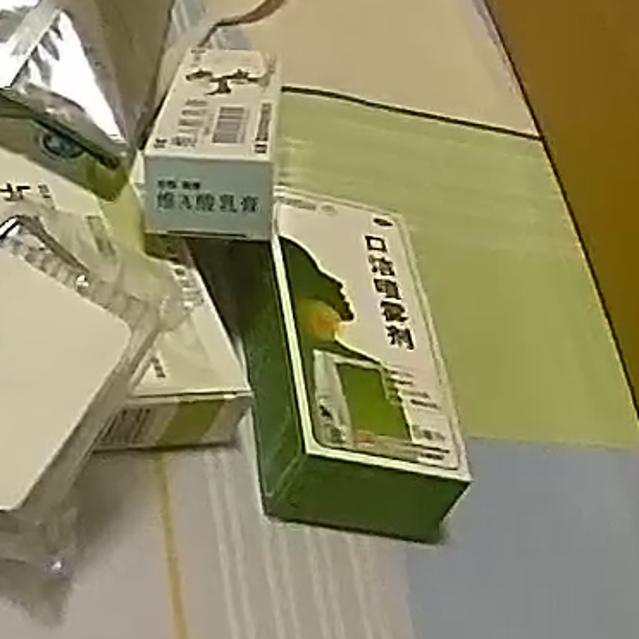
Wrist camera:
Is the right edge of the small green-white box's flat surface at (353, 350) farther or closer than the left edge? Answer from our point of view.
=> Farther
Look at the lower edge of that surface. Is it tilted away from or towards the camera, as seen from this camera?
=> Towards
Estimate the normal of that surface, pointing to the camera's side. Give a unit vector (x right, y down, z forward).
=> x=0.39, y=-0.67, z=-0.64
